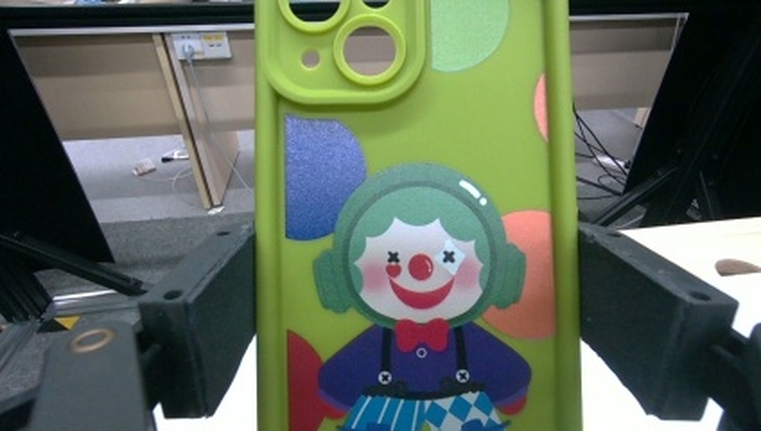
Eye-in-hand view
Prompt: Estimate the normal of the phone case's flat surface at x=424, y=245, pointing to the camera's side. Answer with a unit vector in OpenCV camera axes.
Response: [0.02, -0.02, -1.00]

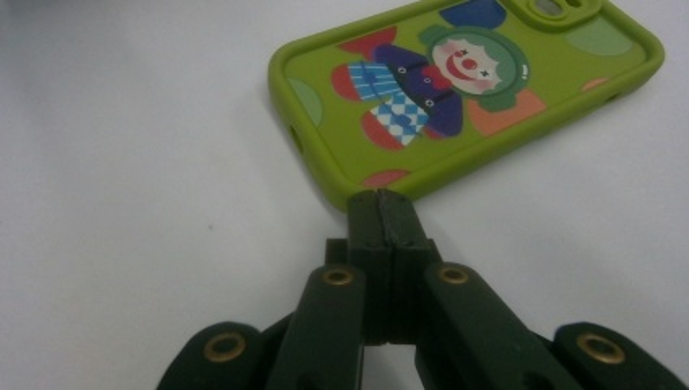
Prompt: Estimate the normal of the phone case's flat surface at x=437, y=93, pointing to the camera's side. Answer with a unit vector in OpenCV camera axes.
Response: [0.03, -0.43, -0.90]

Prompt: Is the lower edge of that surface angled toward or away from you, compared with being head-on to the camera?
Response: Toward.

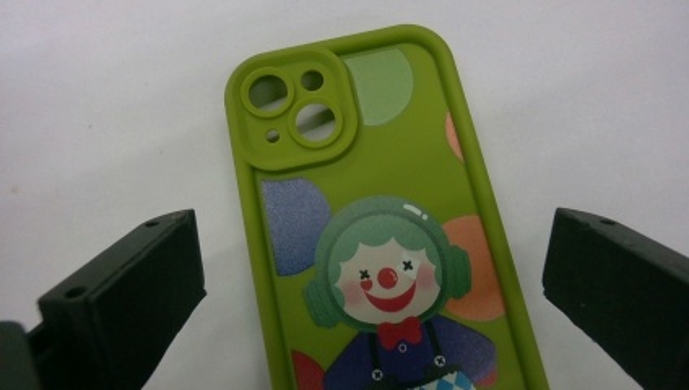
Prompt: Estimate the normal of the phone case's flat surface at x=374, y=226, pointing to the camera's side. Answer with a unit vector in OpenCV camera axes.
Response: [-0.02, -0.17, -0.98]

